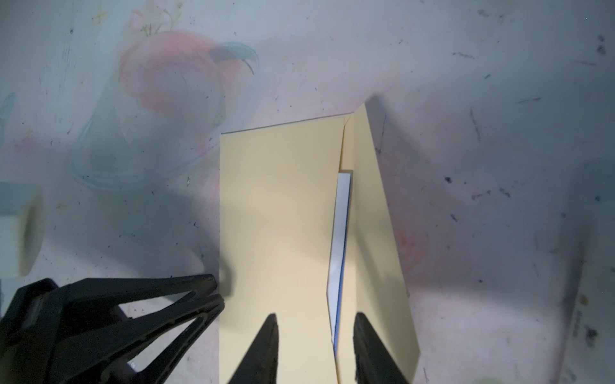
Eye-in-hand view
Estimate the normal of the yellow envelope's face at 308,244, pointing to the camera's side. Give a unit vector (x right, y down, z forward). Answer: (-0.38, -0.07, -0.92)
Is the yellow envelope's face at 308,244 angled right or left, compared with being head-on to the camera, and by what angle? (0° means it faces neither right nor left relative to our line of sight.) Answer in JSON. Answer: {"direction": "left", "degrees": 23}
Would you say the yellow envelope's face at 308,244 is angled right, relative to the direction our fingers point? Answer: no
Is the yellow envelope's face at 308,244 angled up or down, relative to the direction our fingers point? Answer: up
